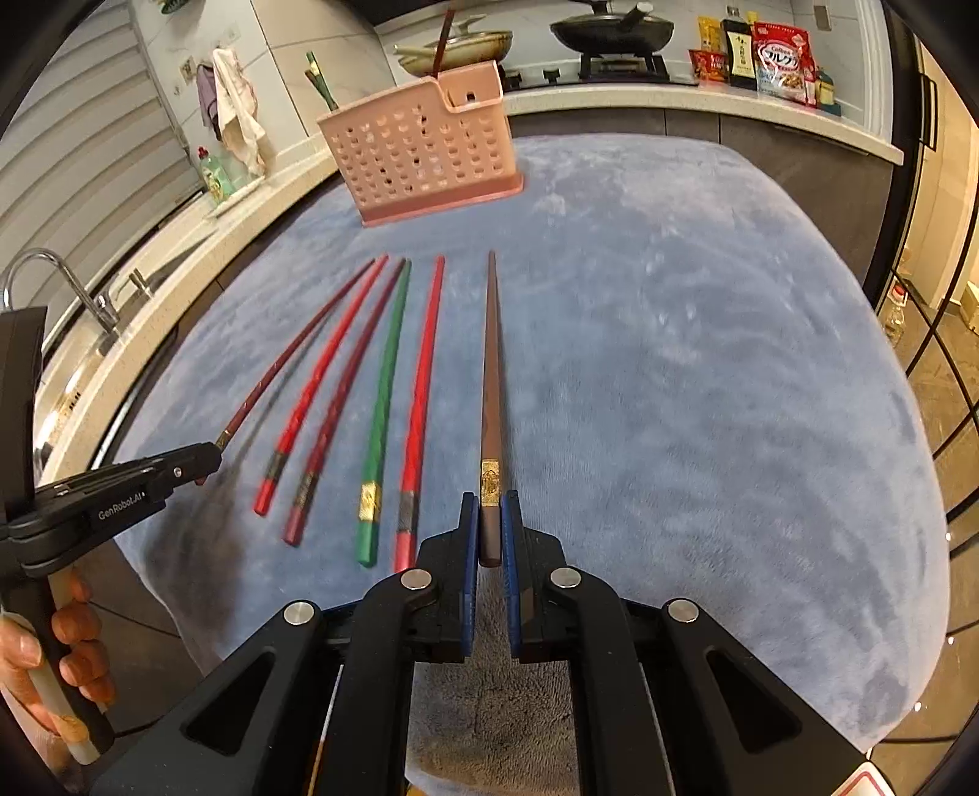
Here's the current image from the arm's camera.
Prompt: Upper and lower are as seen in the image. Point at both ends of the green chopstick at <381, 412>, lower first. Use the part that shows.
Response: <365, 567> and <409, 259>

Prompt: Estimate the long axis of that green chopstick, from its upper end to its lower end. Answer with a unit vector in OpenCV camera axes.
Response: [0.06, 0.77, -0.63]

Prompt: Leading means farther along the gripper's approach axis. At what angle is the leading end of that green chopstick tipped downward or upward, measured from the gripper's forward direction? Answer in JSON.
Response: {"direction": "up", "degrees": 38}

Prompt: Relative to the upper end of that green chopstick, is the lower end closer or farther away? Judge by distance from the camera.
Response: closer

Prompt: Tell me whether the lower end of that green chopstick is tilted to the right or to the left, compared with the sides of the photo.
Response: left

